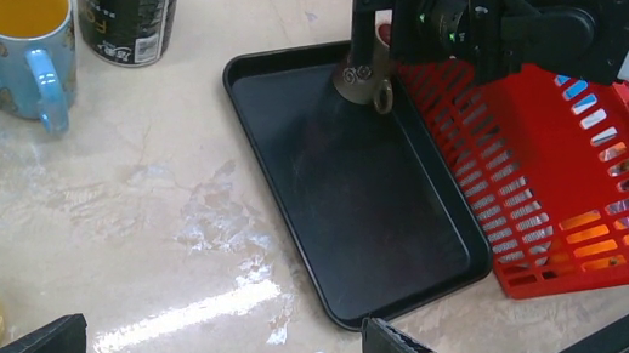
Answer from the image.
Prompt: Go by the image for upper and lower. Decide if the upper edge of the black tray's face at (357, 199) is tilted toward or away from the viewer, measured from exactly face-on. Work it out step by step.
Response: Normal (right, down, forward): x=0.40, y=-0.46, z=-0.80
Result: away

